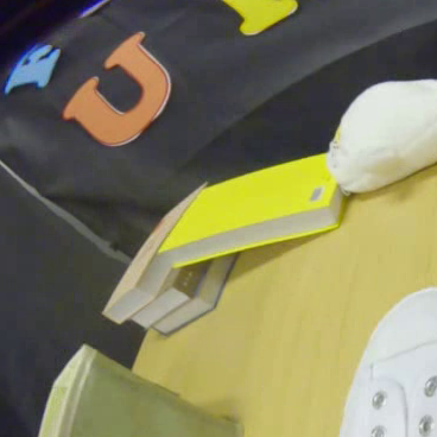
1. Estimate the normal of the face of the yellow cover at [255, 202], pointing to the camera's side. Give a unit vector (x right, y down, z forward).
x=-0.53, y=-0.73, z=-0.44
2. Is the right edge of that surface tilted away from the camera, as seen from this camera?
No
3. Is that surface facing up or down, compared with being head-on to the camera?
Up
